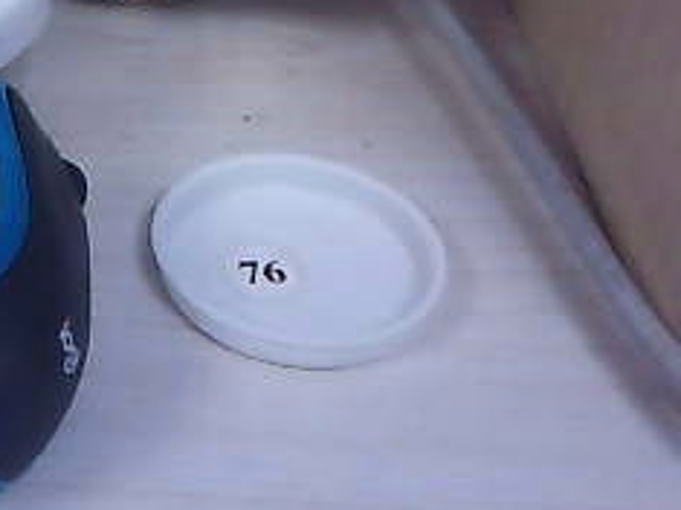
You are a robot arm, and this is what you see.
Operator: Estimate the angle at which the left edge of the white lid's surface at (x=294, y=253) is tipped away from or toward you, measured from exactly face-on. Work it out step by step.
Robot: Normal (right, down, forward): x=0.17, y=-0.71, z=-0.69
Result: 12 degrees toward
